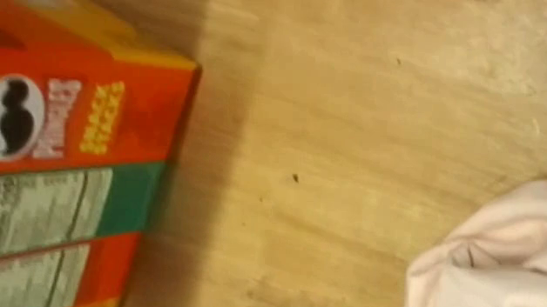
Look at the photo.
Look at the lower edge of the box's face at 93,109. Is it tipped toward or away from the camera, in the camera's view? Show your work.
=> Normal (right, down, forward): [0.79, 0.43, -0.43]
Result: Away
